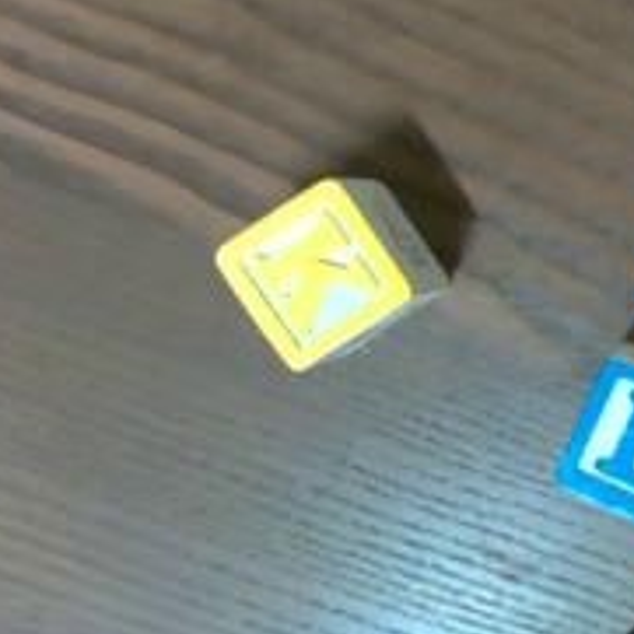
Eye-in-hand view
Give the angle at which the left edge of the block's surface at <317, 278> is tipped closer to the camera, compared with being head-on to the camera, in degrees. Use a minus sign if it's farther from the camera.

-20

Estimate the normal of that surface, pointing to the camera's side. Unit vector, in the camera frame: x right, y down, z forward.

[-0.34, 0.09, -0.94]

